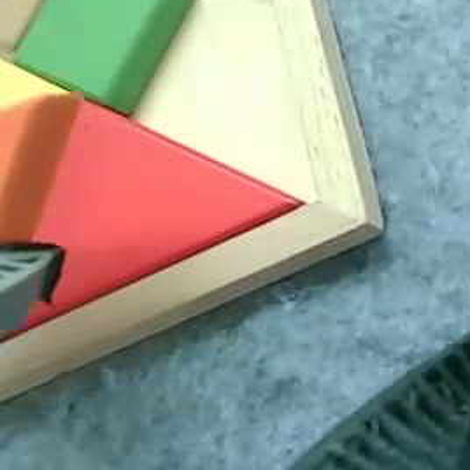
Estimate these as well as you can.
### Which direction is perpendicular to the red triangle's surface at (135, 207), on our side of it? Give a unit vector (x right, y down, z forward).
x=-0.61, y=-0.22, z=-0.76

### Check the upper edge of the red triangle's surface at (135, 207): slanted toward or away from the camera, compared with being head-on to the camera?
away

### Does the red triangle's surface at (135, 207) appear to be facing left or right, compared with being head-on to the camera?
left

